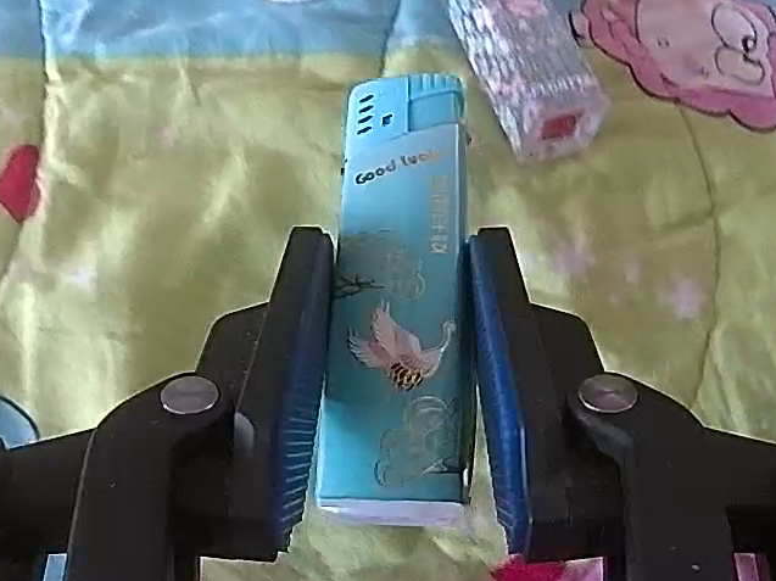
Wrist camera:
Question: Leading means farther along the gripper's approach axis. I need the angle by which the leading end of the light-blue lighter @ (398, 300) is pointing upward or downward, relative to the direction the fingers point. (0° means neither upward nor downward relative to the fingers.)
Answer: 36° up

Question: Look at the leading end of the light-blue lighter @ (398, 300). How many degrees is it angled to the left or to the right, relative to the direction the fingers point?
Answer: 3° right

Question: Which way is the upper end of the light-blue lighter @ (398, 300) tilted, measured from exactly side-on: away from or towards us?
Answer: away

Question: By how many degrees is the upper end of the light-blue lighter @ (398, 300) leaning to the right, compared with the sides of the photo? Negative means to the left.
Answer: 3

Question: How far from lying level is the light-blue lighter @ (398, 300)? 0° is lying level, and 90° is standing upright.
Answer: 4°

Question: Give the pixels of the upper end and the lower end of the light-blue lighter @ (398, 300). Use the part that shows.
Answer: (408, 72) and (388, 525)

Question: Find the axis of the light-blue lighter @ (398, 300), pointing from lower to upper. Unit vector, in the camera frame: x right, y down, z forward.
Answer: (0.05, -0.94, 0.35)

